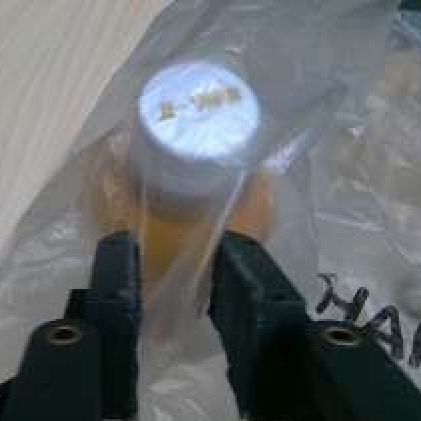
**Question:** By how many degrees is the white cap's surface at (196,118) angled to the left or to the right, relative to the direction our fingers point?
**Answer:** Right by 2 degrees.

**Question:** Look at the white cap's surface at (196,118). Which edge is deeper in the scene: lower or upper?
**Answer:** Upper.

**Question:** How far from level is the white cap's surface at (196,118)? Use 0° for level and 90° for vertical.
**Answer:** 4 degrees.

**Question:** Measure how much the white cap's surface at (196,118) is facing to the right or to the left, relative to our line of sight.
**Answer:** Right by 11 degrees.

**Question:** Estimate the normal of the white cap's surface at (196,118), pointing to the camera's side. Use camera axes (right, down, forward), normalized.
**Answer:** (0.19, -0.42, -0.89)

